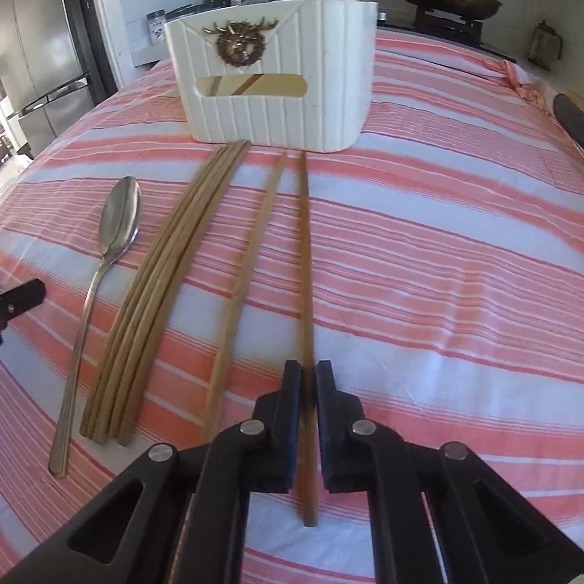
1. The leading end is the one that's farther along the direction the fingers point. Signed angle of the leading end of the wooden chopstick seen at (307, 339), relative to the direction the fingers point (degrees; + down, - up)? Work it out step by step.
Ends: upper (303, 151); lower (310, 526)
Axis, lower to upper (right, down, forward): [0.01, -0.85, 0.52]
Fingers: [0.04, -0.26, 0.96]
Result: -43
